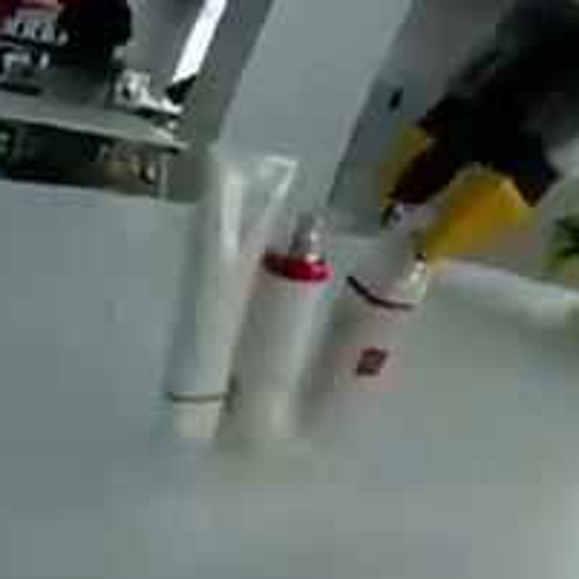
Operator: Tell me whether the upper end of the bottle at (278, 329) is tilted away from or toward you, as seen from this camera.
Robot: Toward me.
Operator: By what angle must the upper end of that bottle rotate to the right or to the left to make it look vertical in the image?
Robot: Turn it to the left by 15°.
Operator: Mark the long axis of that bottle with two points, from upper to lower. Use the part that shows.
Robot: (312, 214) and (250, 445)
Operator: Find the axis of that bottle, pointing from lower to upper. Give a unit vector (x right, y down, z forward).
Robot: x=0.26, y=-0.94, z=-0.22
